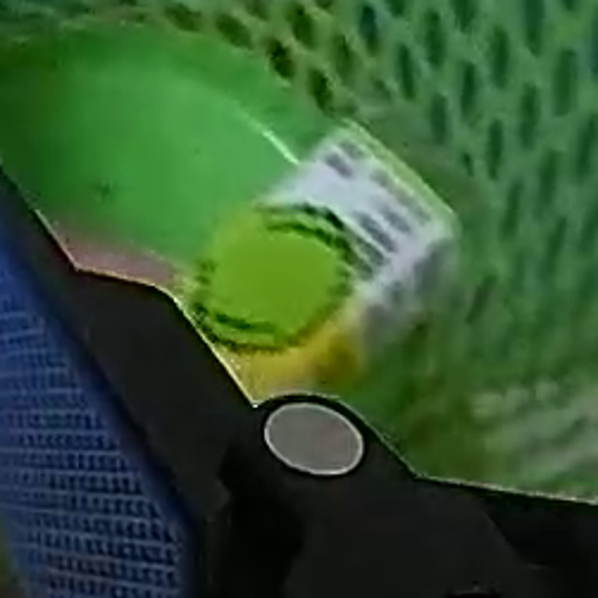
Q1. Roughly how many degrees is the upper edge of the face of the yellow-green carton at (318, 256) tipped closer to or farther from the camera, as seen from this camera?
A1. 23 deg farther.

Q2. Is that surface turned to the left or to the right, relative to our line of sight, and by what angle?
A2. 1 deg left.

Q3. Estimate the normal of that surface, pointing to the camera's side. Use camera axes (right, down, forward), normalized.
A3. (-0.02, -0.36, -0.93)

